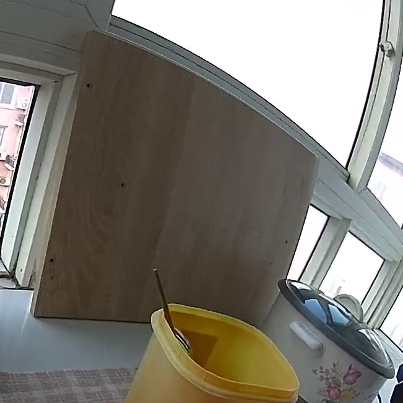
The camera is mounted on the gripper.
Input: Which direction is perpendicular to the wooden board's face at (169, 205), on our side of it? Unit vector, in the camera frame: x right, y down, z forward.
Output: [0.66, 0.19, -0.73]
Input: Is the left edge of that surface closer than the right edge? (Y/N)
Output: Y
